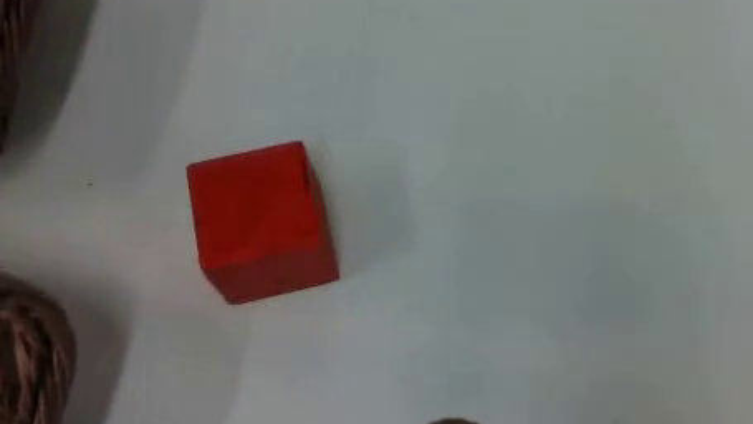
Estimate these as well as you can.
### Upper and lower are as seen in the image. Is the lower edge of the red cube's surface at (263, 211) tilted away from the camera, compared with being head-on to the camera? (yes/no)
no

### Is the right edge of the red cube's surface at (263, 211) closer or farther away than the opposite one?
closer

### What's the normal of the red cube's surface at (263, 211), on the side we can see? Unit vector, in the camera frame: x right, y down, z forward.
(-0.13, -0.41, -0.90)

